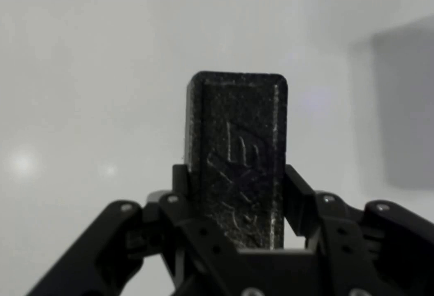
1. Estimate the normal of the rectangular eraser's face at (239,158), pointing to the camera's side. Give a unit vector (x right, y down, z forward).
(0.16, -0.06, -0.99)
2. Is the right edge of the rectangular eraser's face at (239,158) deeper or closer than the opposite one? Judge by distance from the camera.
Deeper
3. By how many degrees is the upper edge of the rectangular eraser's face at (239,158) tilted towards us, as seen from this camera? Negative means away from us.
-2
